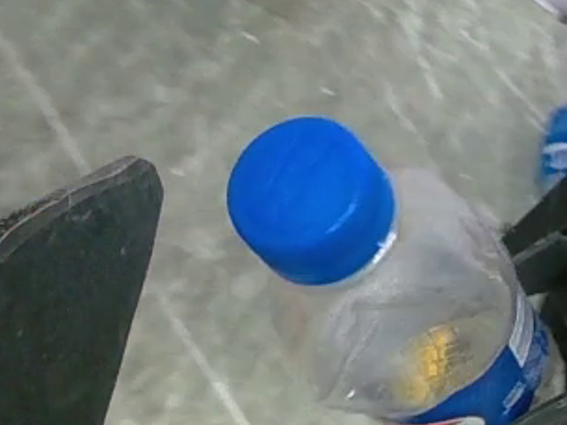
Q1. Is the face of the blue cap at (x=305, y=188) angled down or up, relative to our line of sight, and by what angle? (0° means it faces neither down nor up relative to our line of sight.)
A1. up by 27°

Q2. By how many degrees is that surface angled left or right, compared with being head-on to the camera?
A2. left by 13°

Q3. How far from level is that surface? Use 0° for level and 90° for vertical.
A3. 32°

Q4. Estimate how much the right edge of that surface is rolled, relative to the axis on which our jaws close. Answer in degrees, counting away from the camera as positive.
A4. -5

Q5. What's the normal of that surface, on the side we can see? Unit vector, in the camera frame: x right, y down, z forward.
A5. (-0.22, -0.42, -0.88)

